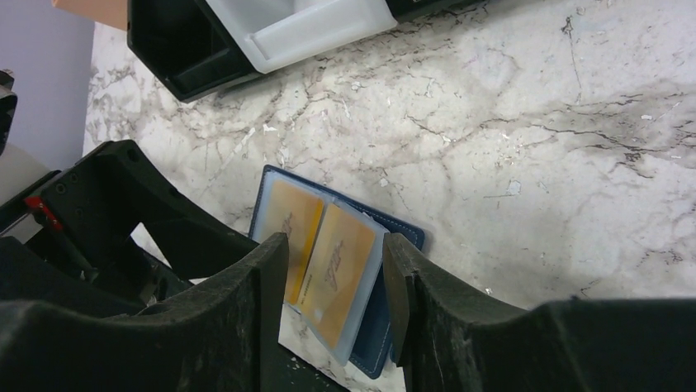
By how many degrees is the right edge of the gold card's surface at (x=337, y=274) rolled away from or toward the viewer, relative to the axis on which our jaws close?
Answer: 48 degrees toward the viewer
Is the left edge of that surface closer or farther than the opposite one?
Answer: Farther
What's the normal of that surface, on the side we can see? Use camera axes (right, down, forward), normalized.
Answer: [-0.75, -0.12, -0.65]
